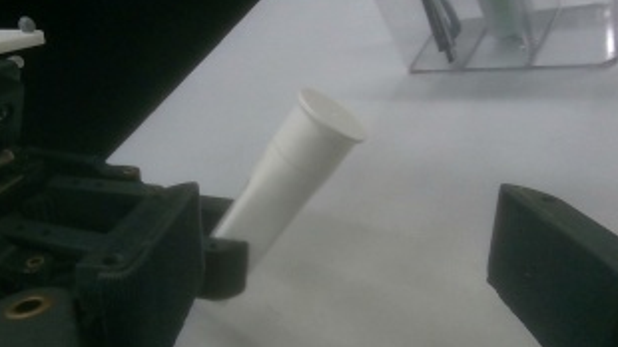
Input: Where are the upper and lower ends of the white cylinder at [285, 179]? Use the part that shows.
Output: [339, 104] and [231, 254]
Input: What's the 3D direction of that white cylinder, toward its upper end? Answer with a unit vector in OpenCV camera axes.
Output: x=0.56, y=-0.76, z=-0.33
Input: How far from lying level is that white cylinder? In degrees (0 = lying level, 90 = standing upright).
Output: 25 degrees
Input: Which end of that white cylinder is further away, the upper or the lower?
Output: the lower end
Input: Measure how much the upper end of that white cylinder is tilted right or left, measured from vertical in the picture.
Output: 36 degrees right
